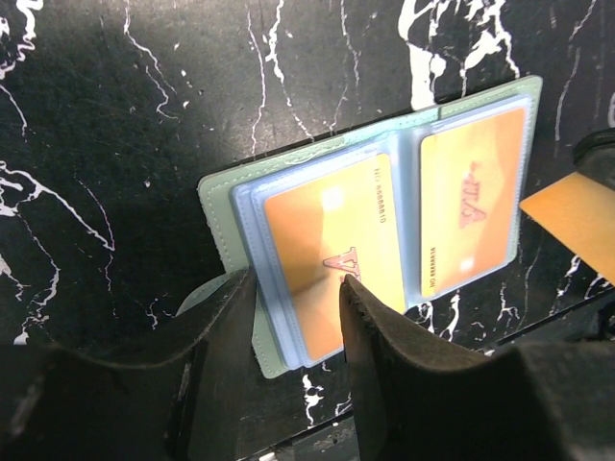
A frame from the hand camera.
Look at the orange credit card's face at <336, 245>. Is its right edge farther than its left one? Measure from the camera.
yep

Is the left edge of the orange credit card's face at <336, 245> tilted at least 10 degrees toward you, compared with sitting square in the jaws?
yep

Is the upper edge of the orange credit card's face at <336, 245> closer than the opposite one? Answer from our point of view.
yep

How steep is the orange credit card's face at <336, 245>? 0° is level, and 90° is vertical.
2 degrees

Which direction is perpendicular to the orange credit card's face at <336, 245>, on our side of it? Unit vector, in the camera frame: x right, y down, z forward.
(0.42, 0.38, -0.82)

